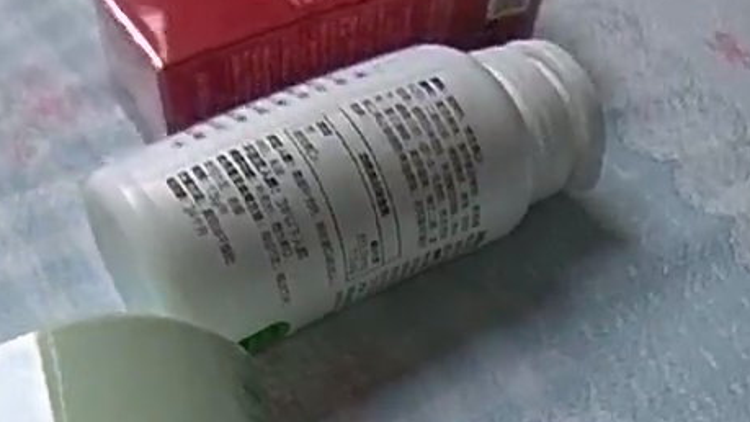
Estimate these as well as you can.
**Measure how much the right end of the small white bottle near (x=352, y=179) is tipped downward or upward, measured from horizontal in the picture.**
22° up

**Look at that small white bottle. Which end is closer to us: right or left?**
left

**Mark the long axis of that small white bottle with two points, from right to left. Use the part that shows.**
(x=597, y=95) and (x=116, y=289)

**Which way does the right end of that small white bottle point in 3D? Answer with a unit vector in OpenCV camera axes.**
(0.83, -0.37, 0.41)

